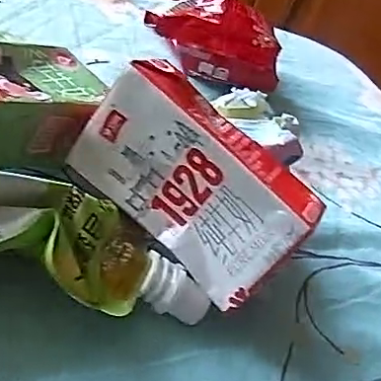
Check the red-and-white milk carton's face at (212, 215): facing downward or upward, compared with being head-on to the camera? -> Down
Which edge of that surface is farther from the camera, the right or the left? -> Left
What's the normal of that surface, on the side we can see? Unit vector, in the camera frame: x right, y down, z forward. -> x=-0.39, y=0.19, z=-0.90
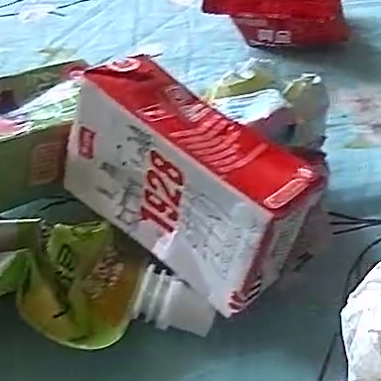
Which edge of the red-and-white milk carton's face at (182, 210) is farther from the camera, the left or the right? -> Left
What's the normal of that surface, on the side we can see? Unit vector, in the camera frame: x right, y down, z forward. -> x=-0.65, y=0.32, z=-0.69
